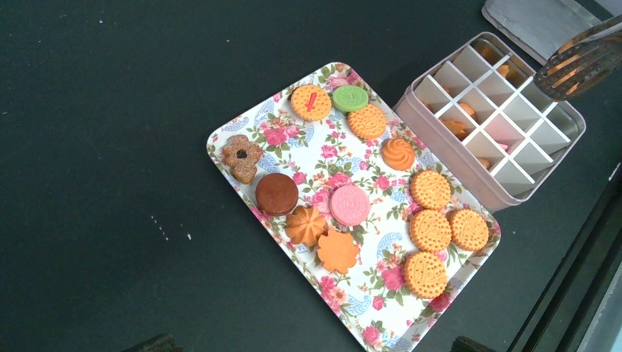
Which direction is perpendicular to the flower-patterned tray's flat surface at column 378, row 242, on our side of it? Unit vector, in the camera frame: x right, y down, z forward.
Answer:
(0.18, -0.36, -0.91)
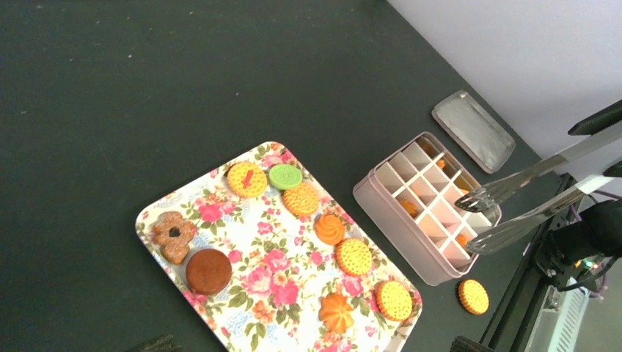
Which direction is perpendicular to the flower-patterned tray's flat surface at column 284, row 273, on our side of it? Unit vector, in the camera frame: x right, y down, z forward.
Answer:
(0.40, -0.51, -0.76)
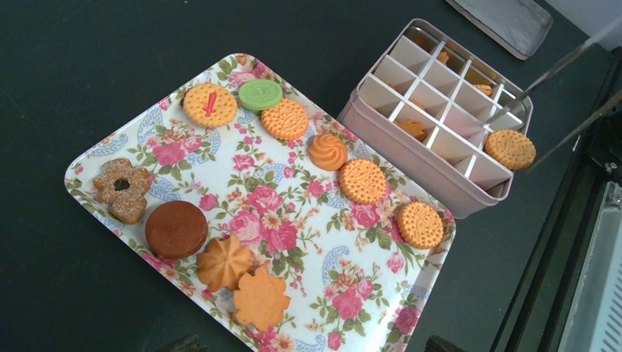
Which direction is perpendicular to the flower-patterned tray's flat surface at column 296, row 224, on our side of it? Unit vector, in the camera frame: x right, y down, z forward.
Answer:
(0.29, -0.42, -0.86)
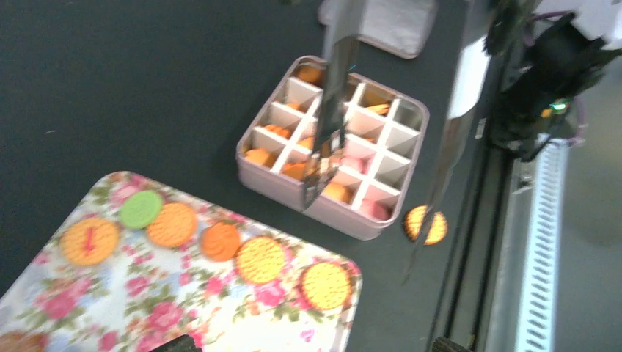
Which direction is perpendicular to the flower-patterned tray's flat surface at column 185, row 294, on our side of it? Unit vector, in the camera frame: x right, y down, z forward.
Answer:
(0.16, -0.47, -0.87)
